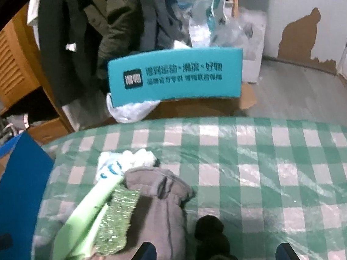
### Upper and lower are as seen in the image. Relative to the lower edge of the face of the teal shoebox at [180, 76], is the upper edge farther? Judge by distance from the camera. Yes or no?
no

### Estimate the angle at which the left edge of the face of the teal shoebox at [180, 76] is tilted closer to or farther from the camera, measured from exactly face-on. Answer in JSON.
{"direction": "farther", "degrees": 6}

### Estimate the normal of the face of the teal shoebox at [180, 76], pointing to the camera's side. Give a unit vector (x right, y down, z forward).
[-0.13, 0.42, -0.90]

